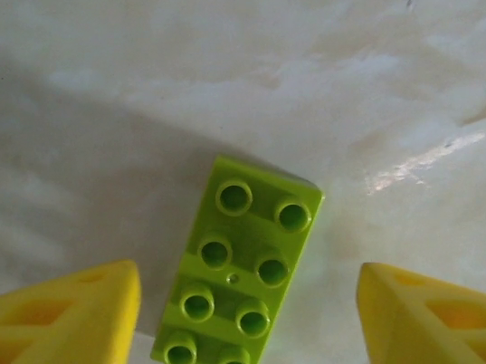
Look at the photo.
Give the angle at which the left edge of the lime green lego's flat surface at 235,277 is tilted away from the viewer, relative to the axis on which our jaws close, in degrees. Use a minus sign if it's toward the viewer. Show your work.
Normal (right, down, forward): x=0.00, y=0.21, z=-0.98
Line between the fingertips: x=1.00, y=0.01, z=-0.01
Result: -1

